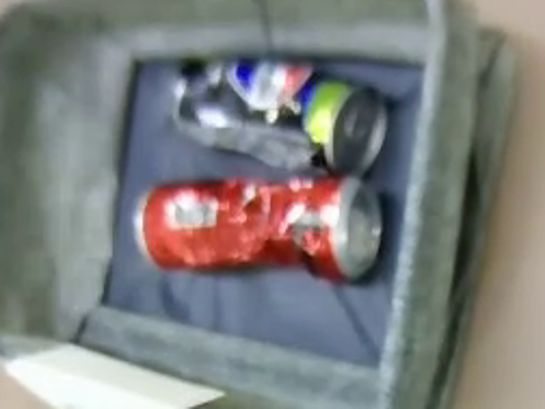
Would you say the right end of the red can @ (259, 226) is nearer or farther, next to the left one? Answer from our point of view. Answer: nearer
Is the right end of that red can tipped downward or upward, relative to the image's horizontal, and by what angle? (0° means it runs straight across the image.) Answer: down by 2 deg
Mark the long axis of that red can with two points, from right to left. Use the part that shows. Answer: (381, 232) and (136, 223)
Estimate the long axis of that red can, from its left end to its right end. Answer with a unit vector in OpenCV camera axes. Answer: x=0.86, y=0.03, z=-0.51
